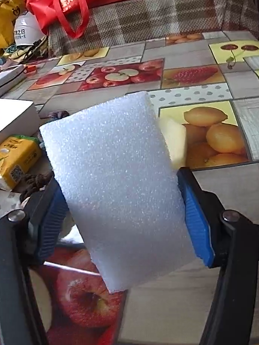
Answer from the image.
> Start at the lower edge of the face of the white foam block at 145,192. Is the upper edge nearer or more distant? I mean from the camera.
Nearer
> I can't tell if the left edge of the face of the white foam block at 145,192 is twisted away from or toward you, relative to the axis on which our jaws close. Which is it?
Toward
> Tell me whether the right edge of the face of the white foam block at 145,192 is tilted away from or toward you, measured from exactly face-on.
Away
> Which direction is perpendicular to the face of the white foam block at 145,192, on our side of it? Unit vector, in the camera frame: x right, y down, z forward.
x=0.19, y=0.13, z=-0.97
